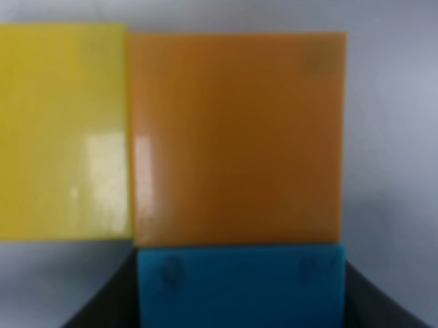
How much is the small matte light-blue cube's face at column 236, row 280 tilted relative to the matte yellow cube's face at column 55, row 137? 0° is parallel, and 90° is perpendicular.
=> 1 degree
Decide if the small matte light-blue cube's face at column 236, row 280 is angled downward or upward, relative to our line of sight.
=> Downward
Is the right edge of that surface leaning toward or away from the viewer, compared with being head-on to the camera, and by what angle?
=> Away from the viewer by 3 degrees
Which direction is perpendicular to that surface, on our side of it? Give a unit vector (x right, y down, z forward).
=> x=0.01, y=0.12, z=-0.99
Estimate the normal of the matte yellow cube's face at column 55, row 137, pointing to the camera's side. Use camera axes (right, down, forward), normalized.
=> x=0.02, y=0.13, z=-0.99
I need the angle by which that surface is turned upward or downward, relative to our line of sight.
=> Downward by 4 degrees
